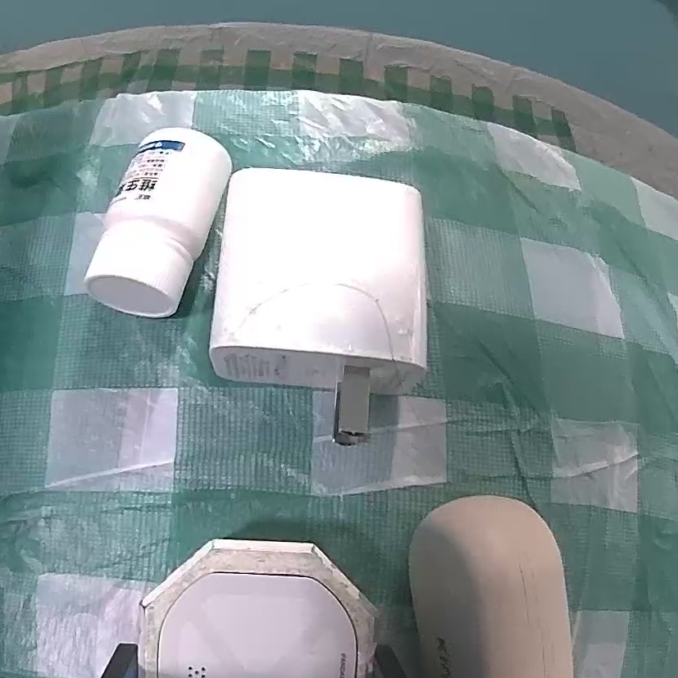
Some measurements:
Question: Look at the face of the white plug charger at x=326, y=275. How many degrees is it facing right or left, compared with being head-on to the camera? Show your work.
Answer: Normal (right, down, forward): [0.12, -0.36, -0.93]
Result: Right by 6°

